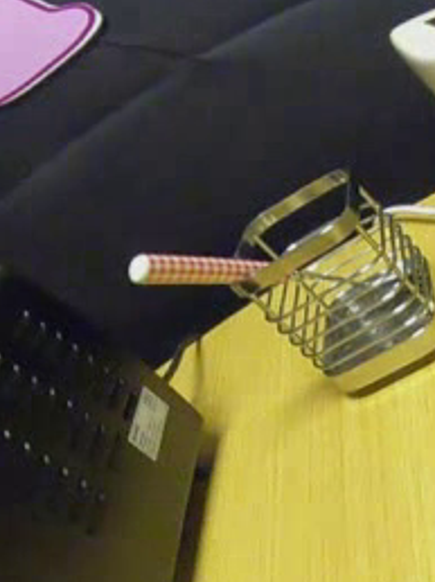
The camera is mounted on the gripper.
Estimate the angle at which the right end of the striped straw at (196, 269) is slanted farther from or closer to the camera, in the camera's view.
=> farther by 37 degrees
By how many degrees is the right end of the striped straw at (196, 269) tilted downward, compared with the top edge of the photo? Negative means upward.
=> 0
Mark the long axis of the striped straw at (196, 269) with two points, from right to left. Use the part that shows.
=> (263, 271) and (129, 270)
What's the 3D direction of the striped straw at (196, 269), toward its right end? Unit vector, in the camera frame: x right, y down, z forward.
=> x=0.79, y=0.01, z=0.62
